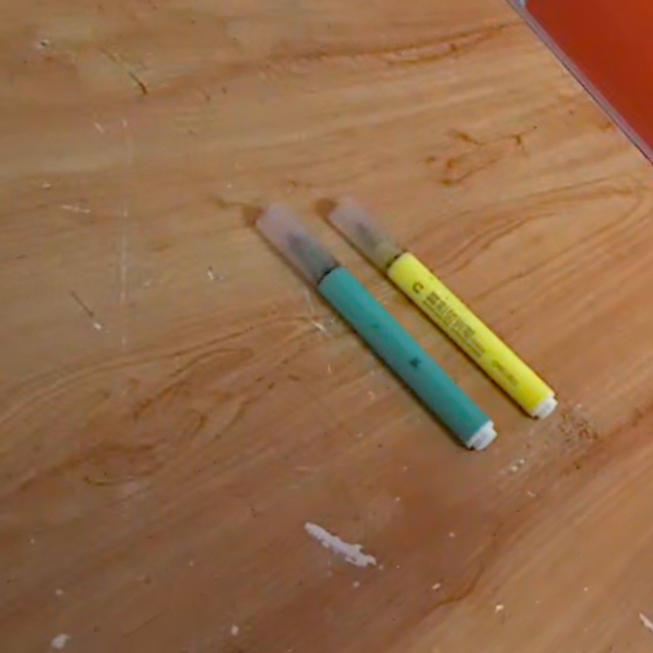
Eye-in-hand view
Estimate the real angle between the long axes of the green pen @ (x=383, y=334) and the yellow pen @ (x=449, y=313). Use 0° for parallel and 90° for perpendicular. 4 degrees
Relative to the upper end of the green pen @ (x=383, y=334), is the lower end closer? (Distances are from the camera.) Yes
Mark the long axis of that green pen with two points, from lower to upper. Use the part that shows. (x=488, y=445) and (x=266, y=209)
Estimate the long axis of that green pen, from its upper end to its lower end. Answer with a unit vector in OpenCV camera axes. [0.62, 0.70, -0.36]
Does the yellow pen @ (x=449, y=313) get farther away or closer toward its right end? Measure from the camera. Closer
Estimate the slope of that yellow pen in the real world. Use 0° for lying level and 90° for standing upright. 2 degrees
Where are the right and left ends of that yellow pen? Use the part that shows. (x=551, y=413) and (x=335, y=203)
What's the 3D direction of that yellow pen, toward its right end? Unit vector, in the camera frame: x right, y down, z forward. [0.67, 0.67, -0.32]
